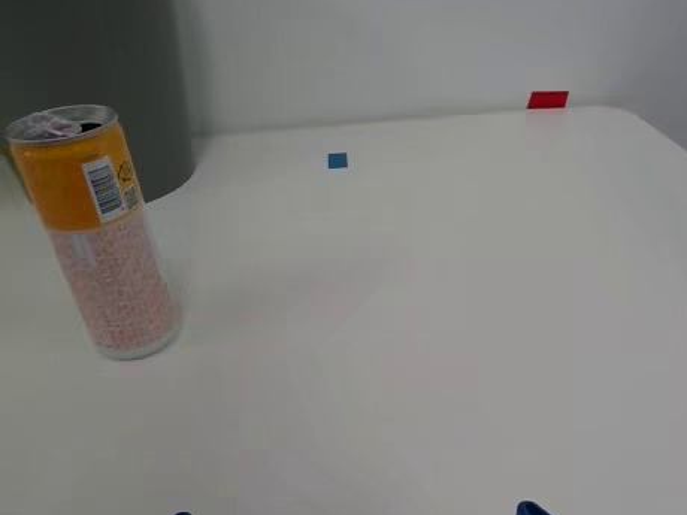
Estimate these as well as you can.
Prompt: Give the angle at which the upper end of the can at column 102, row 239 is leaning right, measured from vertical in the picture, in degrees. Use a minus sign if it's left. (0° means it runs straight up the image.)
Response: -21

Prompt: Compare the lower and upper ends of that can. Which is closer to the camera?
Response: The upper end

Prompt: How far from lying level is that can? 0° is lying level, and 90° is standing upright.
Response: 88 degrees

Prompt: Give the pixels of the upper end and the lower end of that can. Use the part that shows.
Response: column 53, row 108 and column 147, row 355

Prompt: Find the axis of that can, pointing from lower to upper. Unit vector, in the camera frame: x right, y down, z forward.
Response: (-0.08, -0.85, -0.51)

